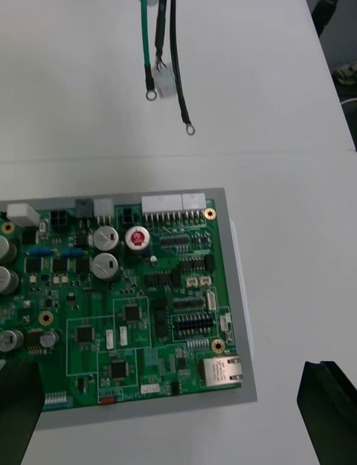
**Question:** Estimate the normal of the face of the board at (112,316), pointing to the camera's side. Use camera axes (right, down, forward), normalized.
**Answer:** (0.08, -0.25, -0.97)

